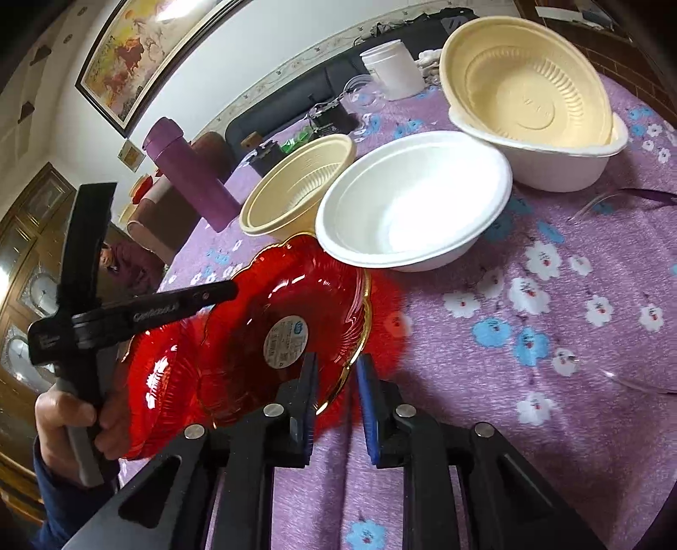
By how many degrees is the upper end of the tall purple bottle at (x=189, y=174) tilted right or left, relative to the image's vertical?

left by 39 deg

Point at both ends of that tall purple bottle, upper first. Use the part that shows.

(x=151, y=126) and (x=230, y=223)

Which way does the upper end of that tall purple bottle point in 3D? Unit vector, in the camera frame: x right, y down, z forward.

[-0.48, -0.67, -0.57]

